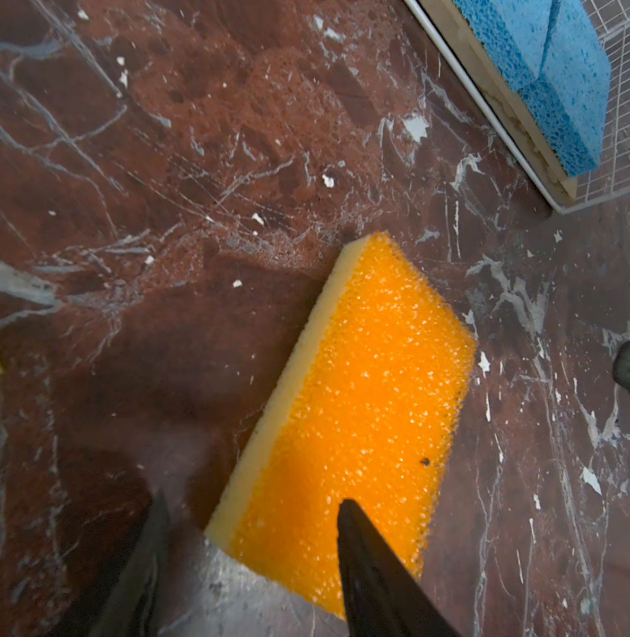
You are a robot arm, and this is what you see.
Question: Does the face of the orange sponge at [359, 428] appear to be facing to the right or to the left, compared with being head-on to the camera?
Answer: to the right

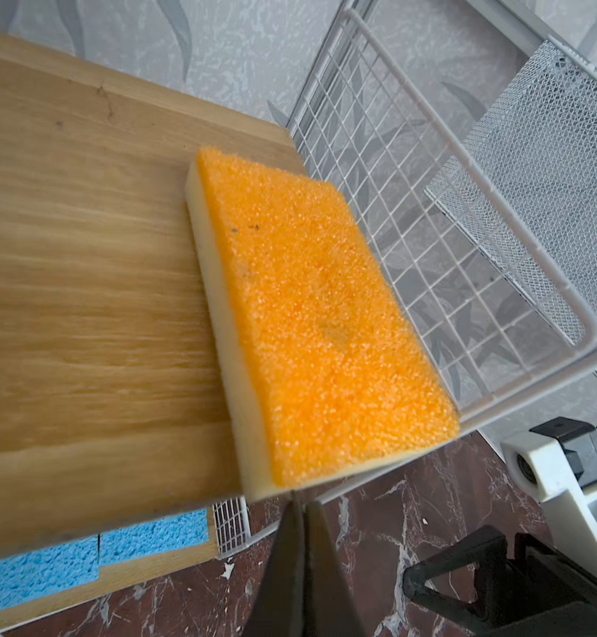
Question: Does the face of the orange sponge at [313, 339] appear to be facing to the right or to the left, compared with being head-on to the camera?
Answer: to the right

